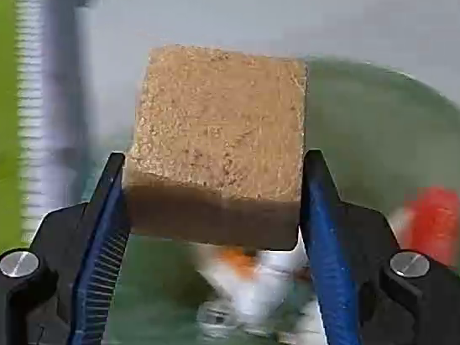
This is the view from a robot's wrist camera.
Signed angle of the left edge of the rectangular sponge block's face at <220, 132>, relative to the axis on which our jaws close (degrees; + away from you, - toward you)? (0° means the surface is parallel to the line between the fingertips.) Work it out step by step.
Normal (right, down, forward): [0.02, -0.43, -0.90]
Line between the fingertips: [1.00, 0.00, 0.03]
Result: 0

